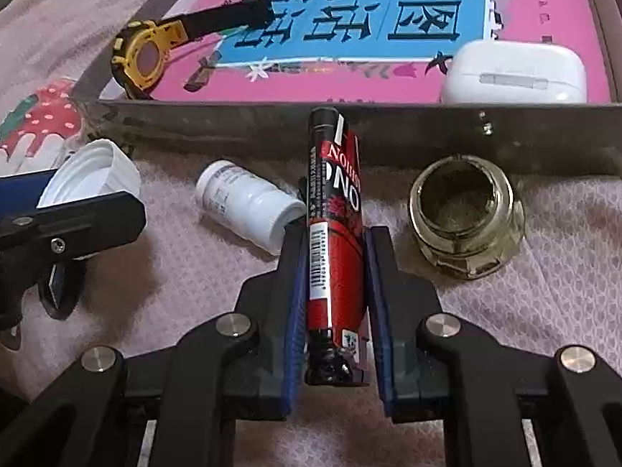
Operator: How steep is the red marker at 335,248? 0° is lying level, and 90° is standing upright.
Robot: 4 degrees
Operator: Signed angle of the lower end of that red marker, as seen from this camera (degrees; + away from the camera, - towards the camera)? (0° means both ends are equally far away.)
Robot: -22
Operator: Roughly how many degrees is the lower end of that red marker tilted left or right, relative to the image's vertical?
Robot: 0 degrees
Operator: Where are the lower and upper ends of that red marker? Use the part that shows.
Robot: 336,386 and 334,108
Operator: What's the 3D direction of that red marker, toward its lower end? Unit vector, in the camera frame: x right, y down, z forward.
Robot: (-0.02, 0.93, -0.37)
